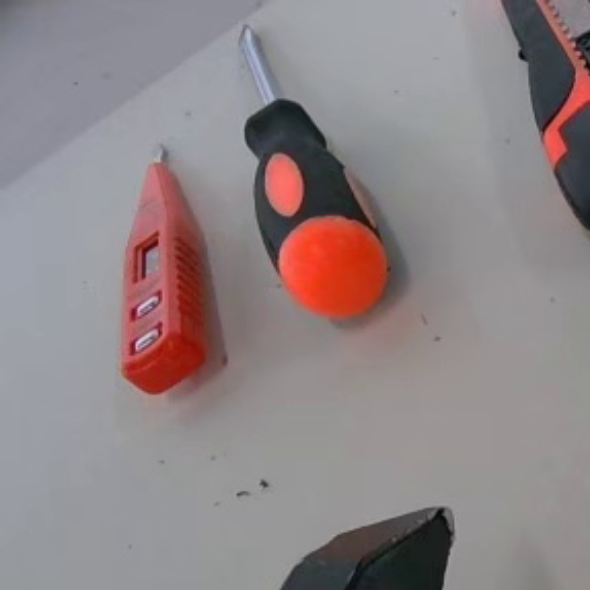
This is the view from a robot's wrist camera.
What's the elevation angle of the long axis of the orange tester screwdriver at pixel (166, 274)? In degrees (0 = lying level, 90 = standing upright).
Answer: 1 deg
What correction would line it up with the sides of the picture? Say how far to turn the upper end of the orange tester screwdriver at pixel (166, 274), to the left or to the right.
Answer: 0 deg
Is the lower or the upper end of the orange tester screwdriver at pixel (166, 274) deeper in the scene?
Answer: the upper end
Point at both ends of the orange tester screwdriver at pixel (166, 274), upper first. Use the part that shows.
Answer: (166, 148) and (165, 394)
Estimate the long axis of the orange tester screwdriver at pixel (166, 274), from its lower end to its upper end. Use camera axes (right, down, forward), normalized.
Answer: x=-0.06, y=-0.57, z=0.82
